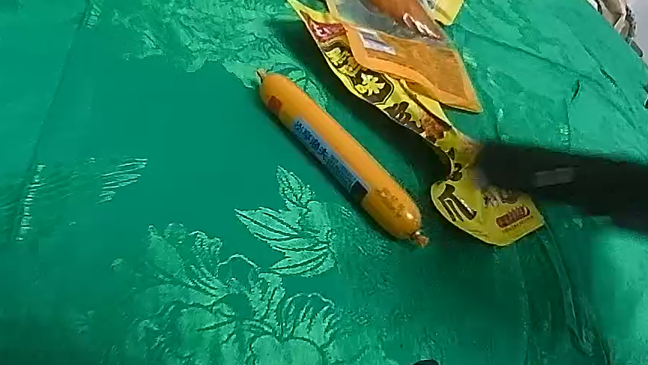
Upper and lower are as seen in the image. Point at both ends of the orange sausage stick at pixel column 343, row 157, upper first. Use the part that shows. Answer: column 256, row 72 and column 423, row 246
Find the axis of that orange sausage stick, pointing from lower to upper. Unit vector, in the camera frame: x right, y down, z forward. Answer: x=-0.65, y=-0.70, z=0.29
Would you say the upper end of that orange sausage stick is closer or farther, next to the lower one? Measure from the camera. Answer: farther
